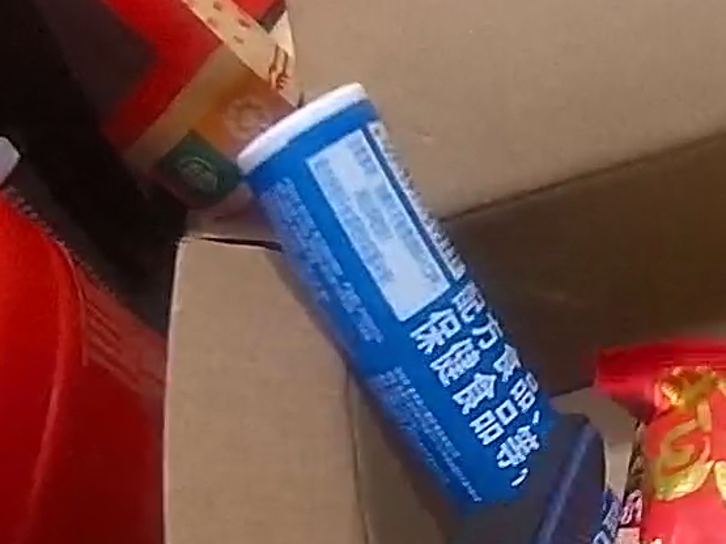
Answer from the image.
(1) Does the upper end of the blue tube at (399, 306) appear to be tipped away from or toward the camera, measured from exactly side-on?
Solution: Toward
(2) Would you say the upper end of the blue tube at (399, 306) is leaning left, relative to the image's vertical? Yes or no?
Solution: Yes
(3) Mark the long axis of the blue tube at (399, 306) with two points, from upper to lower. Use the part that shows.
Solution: (290, 113) and (523, 490)
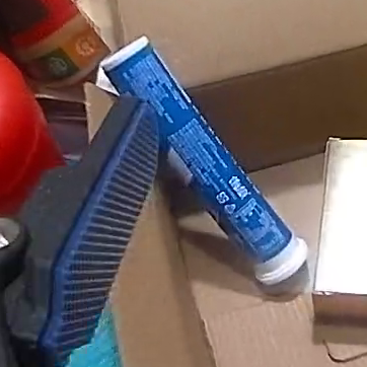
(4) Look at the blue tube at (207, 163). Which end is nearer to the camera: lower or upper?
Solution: Upper
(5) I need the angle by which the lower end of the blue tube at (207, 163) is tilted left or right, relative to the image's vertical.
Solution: 35° right
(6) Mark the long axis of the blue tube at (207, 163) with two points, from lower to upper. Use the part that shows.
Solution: (292, 279) and (129, 43)
